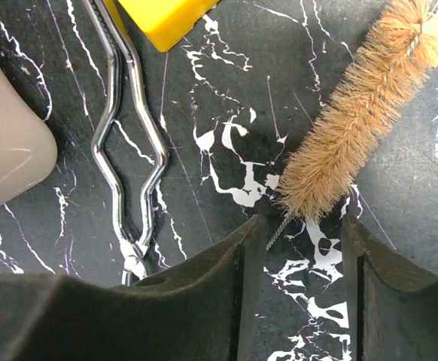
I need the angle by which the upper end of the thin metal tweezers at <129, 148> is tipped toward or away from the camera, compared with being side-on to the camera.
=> 20° toward the camera
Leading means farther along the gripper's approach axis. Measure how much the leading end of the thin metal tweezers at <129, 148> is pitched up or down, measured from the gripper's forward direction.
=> 62° up
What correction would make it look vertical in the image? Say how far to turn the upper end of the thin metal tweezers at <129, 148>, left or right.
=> Turn it 4° right
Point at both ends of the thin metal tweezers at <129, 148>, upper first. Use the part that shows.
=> <119, 1> and <139, 283>
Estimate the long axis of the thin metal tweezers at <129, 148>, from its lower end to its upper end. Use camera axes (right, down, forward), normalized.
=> (0.03, -0.93, -0.38)
